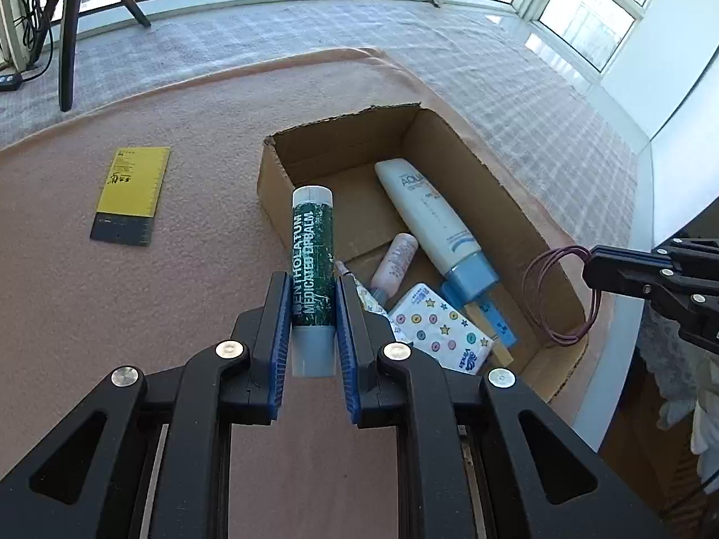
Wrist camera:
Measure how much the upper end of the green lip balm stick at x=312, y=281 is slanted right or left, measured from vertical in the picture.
0 deg
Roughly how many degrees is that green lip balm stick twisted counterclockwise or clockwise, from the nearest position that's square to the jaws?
1 deg clockwise
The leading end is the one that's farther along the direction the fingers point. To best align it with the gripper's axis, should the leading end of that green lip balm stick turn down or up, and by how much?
turn it 49 deg down
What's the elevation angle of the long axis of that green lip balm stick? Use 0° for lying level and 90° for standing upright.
12 deg
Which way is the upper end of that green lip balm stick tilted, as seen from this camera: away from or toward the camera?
away from the camera
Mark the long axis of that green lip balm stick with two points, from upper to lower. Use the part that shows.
x=313, y=185 and x=311, y=377
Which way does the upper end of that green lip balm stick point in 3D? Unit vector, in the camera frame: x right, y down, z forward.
(-0.04, -0.97, 0.23)
